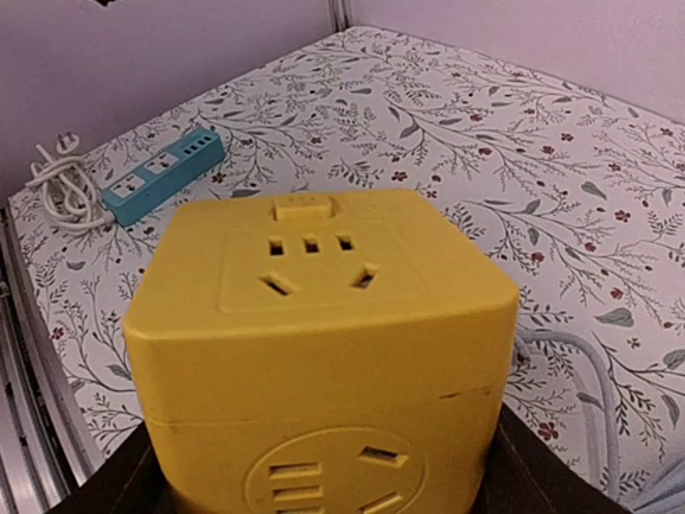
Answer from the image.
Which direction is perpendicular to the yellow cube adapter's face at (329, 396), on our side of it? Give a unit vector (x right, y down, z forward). [0.17, 0.38, -0.91]
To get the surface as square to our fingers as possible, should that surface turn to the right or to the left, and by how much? turn it 8 degrees left
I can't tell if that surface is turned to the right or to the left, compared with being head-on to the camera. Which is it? right
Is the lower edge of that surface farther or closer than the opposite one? farther
